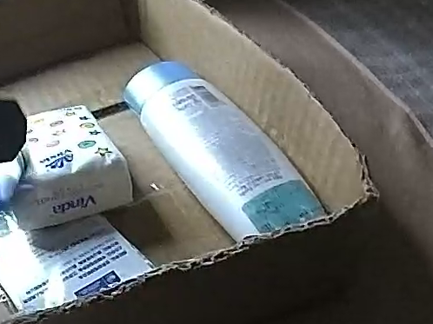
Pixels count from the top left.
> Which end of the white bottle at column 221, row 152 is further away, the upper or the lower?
upper
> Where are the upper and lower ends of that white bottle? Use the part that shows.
column 139, row 71 and column 298, row 239
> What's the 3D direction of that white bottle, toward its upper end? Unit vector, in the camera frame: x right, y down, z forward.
[-0.50, -0.56, 0.66]
